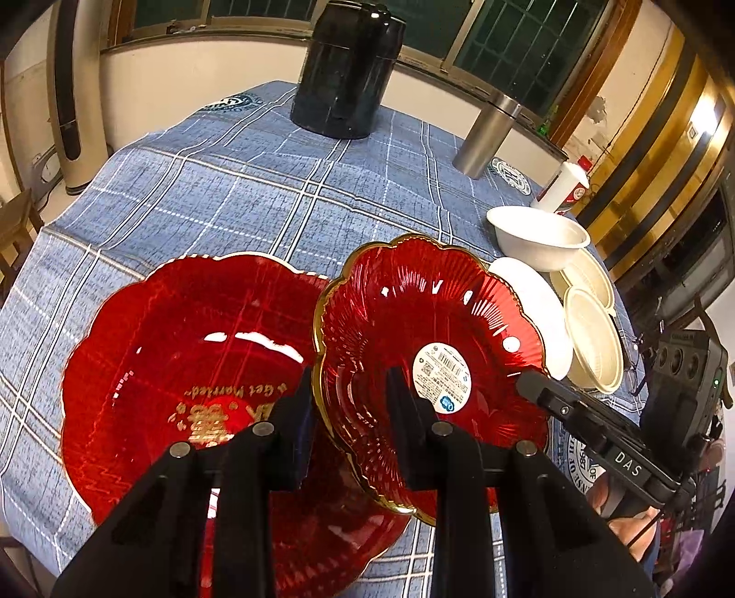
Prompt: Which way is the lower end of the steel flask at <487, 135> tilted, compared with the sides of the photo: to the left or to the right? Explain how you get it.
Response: Ends: lower <464, 174>; upper <510, 96>
Result: left

